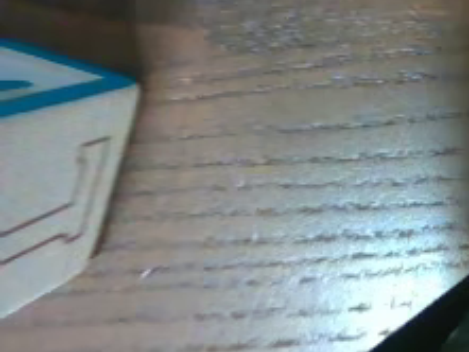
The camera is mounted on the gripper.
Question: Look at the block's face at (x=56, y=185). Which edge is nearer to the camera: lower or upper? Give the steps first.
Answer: Normal (right, down, forward): [0.89, 0.33, -0.32]
Result: upper

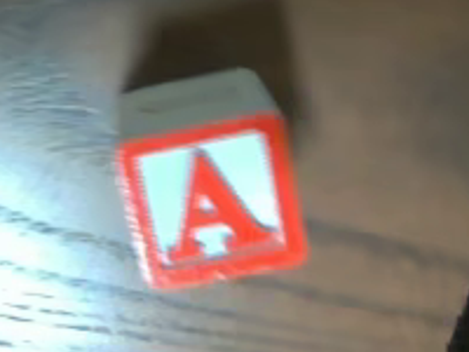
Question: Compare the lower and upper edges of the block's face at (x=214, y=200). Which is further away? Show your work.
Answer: Normal (right, down, forward): [0.13, 0.38, -0.92]
Result: lower

